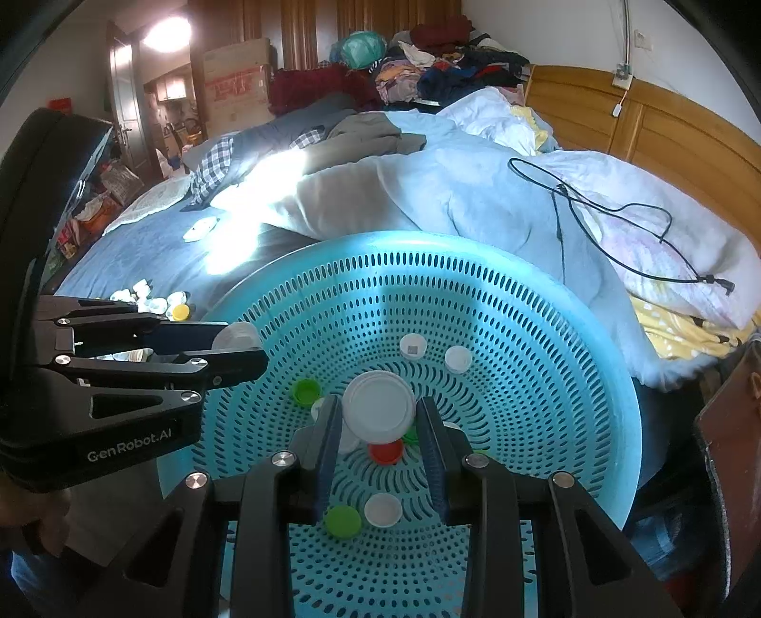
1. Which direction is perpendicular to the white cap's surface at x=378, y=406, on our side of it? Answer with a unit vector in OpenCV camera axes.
x=-0.06, y=-0.40, z=-0.91
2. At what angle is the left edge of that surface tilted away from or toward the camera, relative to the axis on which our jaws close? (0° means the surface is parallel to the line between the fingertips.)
5 degrees away from the camera
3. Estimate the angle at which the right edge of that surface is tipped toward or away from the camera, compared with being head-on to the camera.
4 degrees toward the camera
